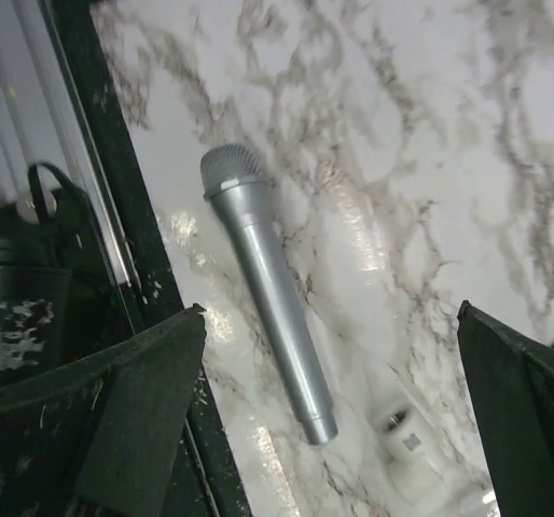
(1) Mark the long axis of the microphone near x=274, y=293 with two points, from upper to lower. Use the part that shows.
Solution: x=221, y=146 and x=328, y=441
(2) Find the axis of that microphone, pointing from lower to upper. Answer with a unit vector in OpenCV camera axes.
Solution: (-0.33, -0.94, 0.01)
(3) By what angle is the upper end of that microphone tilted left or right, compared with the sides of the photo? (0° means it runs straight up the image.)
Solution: left by 20 deg
